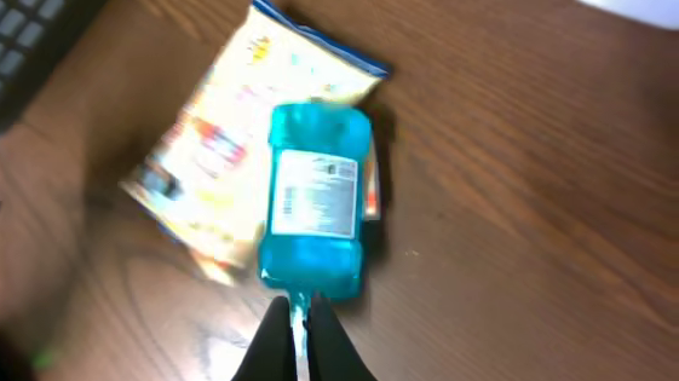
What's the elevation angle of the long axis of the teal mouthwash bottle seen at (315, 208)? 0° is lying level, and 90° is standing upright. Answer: 4°.
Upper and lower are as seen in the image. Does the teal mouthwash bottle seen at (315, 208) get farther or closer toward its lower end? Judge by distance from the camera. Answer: Closer.
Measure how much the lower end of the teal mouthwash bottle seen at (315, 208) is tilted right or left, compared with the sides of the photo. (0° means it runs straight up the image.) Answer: 4° left.
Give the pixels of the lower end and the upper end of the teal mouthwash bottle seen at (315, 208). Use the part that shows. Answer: (307, 317) and (322, 103)
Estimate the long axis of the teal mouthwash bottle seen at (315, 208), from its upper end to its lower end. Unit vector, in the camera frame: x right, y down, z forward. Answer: [-0.06, 0.97, -0.24]
